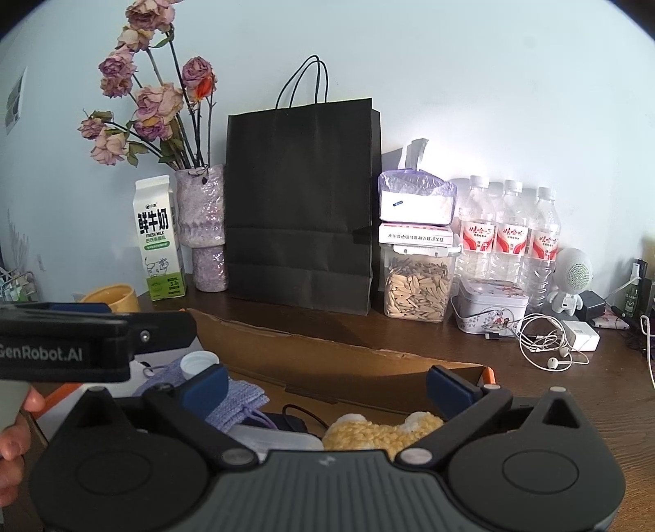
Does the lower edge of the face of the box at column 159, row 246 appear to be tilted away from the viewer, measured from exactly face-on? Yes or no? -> yes
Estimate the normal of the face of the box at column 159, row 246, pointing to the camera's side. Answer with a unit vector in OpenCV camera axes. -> x=0.36, y=0.26, z=-0.89
